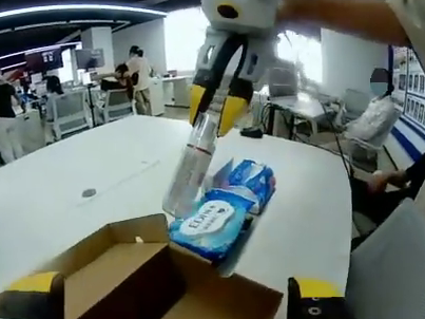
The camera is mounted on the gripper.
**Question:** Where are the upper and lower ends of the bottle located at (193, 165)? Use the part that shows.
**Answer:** (211, 114) and (174, 216)

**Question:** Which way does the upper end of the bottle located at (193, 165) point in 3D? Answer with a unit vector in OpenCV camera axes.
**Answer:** [0.34, -0.94, 0.00]

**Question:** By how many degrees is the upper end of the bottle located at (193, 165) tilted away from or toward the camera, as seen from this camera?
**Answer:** 3° toward.

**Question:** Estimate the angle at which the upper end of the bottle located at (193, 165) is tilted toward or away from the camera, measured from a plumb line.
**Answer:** 23° away.

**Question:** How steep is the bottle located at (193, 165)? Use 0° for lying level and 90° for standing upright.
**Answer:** 59°.

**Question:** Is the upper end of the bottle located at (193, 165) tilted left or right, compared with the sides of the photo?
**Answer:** Right.

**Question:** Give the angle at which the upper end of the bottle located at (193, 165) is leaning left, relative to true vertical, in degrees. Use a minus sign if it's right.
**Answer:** -23

